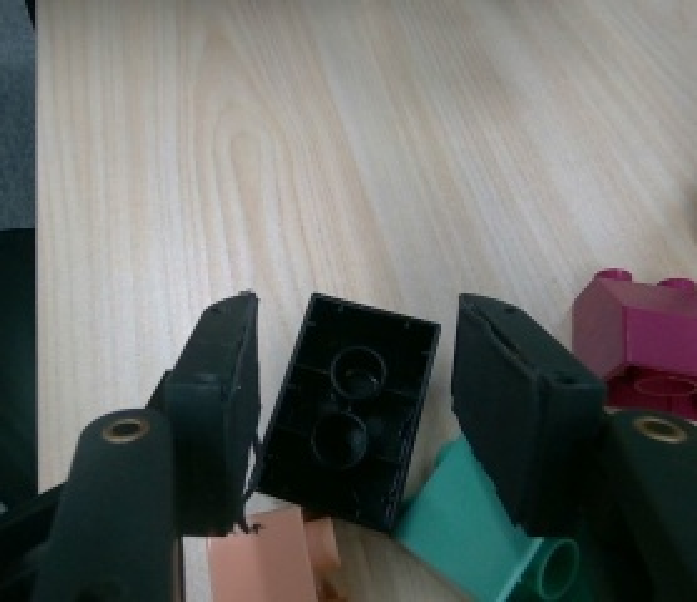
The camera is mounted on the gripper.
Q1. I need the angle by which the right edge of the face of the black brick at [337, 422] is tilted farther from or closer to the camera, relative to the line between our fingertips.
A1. closer by 3 deg

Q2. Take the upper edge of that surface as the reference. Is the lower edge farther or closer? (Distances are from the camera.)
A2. closer

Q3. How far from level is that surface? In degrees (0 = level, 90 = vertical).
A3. 1 deg

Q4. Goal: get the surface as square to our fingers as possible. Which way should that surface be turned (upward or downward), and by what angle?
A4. turn it down by 41 deg

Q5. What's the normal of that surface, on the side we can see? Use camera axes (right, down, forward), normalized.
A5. [0.02, -0.41, -0.91]

